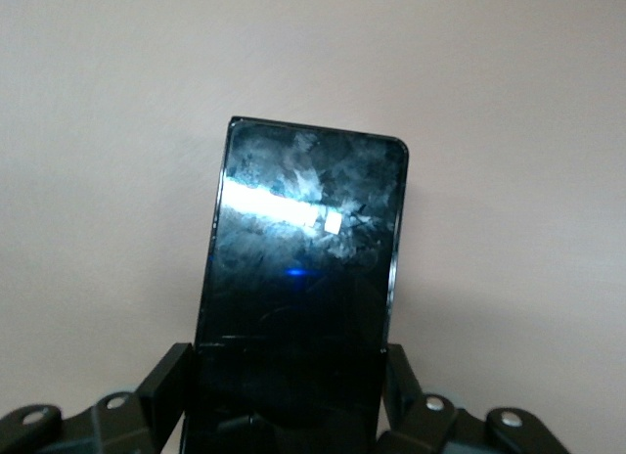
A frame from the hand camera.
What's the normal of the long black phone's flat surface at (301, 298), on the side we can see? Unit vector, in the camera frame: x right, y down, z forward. (0.02, -0.04, -1.00)
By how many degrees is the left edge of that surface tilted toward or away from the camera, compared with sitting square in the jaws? Toward by 1 degree.
